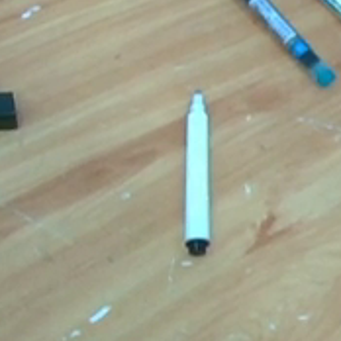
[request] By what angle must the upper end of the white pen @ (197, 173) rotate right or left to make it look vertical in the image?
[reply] 0°
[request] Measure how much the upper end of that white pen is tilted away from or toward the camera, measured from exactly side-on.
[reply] 32° away
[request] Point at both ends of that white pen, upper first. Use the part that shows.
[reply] (197, 91) and (197, 255)
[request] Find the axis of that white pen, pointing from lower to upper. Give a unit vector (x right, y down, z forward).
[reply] x=0.02, y=-0.85, z=0.53
